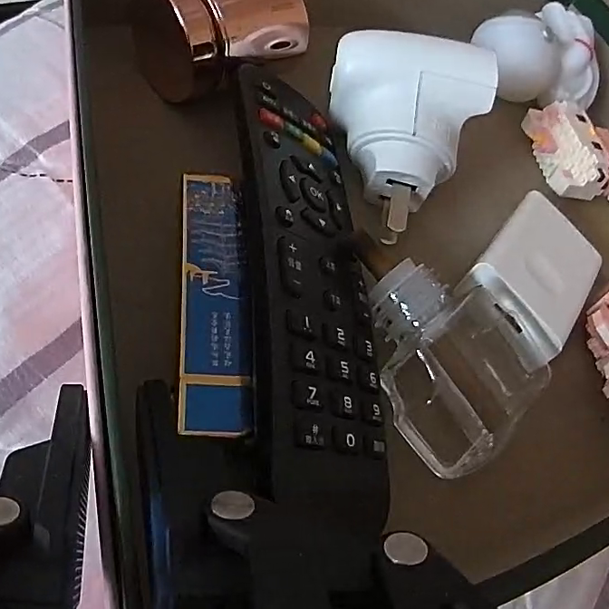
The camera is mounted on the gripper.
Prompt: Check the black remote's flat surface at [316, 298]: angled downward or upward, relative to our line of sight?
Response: Up

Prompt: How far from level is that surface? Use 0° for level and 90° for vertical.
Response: 22°

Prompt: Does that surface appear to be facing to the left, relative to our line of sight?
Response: No

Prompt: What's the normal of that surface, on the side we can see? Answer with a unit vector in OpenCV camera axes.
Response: (0.62, -0.41, -0.67)

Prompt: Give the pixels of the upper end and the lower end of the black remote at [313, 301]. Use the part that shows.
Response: [267, 60] and [333, 544]

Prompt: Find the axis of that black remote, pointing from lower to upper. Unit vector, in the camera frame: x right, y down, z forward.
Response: (-0.12, -0.89, 0.44)

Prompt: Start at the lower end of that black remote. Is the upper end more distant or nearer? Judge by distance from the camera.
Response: More distant

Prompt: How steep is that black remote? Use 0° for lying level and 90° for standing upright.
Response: 1°

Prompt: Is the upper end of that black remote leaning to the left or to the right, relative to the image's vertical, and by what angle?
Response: 8° left

